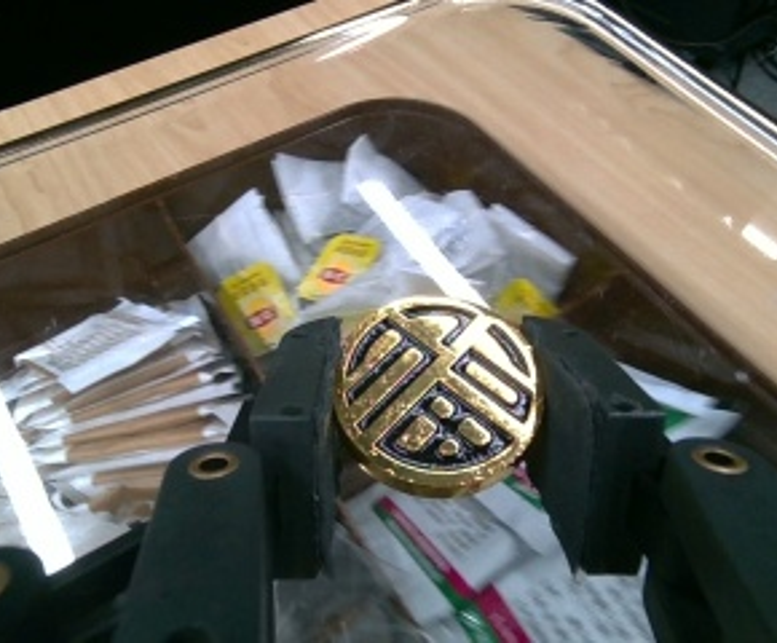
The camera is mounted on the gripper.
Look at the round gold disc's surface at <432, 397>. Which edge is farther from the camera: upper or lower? The upper edge
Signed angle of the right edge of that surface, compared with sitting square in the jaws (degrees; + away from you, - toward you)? -4
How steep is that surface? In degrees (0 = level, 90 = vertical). 3 deg
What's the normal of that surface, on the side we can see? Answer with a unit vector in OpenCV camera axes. [-0.05, -0.54, -0.84]
